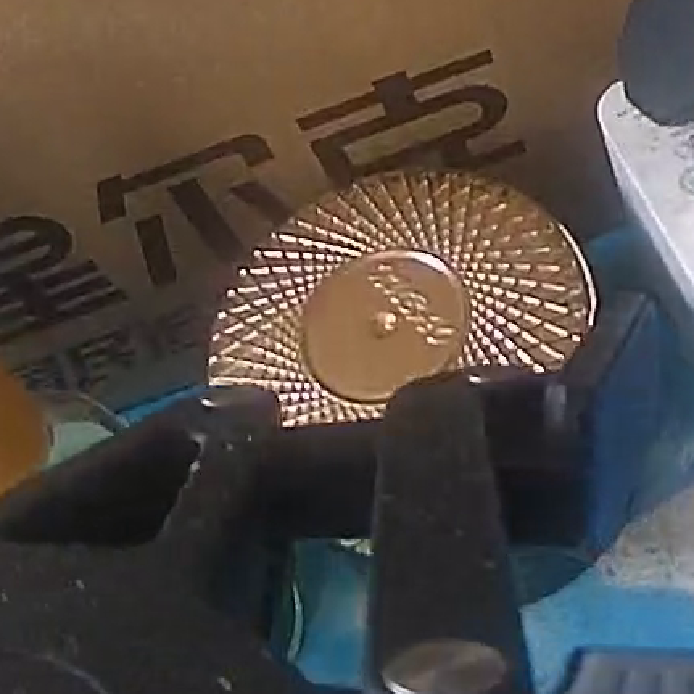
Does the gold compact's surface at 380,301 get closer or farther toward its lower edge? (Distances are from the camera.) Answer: Closer.
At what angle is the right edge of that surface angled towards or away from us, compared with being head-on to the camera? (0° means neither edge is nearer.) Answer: Towards by 22°.
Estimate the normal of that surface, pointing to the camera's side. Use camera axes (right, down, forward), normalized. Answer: [-0.34, -0.51, -0.79]
